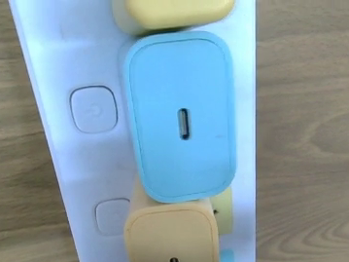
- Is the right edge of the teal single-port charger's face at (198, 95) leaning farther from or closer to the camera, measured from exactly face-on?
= Farther from the camera
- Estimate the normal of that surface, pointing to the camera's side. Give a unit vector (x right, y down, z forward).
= x=0.12, y=0.18, z=-0.98
